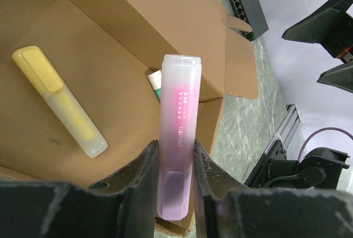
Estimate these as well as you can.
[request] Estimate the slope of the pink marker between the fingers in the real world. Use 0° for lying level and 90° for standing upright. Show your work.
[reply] Ends: upper [183, 55]; lower [172, 220]
Axis, lower to upper (right, down, forward): (0.06, -0.96, -0.27)
Up: (0.67, -0.13, -0.73)
Result: 21°
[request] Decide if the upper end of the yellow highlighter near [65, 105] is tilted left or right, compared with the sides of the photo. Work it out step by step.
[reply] Ends: upper [23, 47]; lower [100, 153]
Result: left
